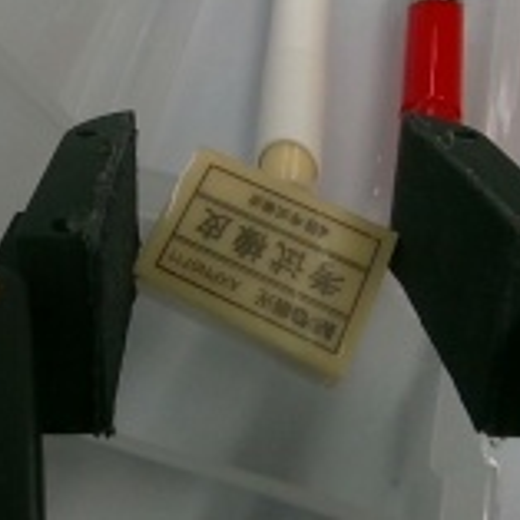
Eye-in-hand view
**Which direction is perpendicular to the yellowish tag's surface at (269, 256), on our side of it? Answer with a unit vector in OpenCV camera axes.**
x=0.02, y=-0.14, z=-0.99

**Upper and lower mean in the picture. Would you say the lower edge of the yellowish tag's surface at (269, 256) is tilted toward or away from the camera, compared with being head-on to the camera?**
toward the camera

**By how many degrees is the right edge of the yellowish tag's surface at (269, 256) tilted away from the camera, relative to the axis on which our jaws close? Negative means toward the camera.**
-3

